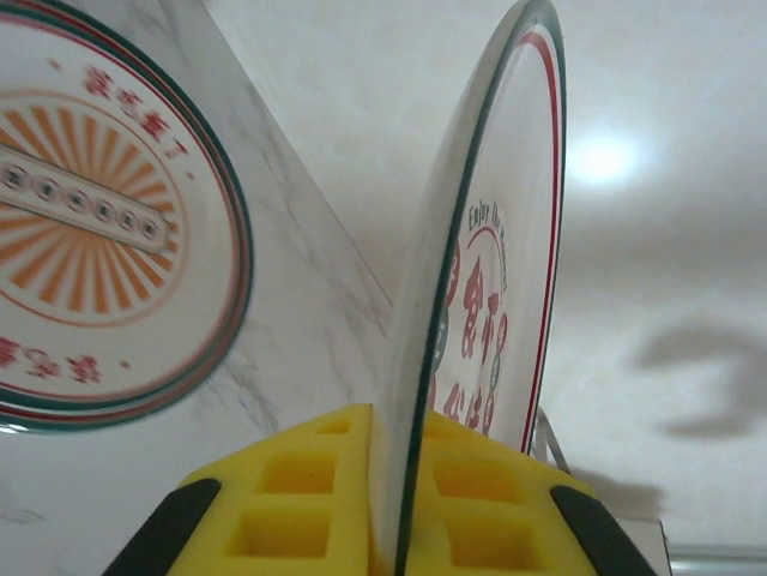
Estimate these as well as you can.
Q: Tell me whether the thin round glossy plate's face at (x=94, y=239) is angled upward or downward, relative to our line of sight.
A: upward
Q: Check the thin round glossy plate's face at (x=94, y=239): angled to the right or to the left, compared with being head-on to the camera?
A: to the right
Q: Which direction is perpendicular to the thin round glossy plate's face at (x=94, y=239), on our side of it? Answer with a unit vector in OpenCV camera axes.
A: x=0.86, y=-0.20, z=-0.47
